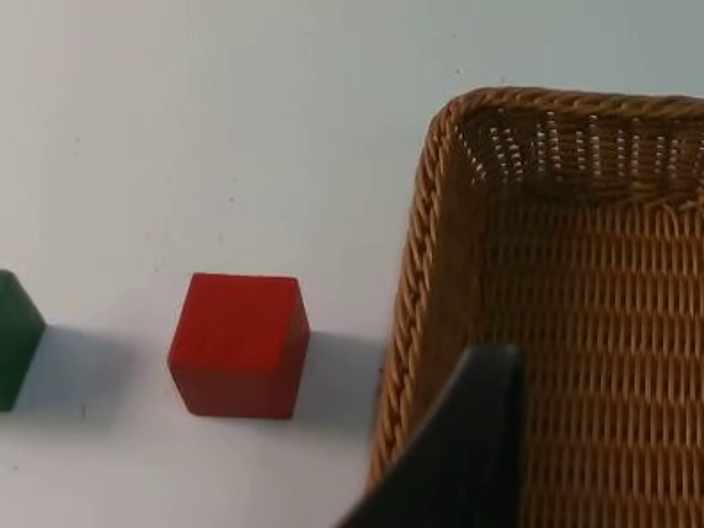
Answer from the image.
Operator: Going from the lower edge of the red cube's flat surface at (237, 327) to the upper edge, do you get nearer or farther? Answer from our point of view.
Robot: farther
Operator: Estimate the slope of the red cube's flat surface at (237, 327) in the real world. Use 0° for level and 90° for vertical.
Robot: 1°
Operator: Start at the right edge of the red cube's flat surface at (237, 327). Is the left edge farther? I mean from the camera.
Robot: yep
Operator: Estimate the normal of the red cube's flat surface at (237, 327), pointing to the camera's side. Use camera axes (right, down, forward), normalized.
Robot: x=-0.10, y=-0.56, z=-0.83
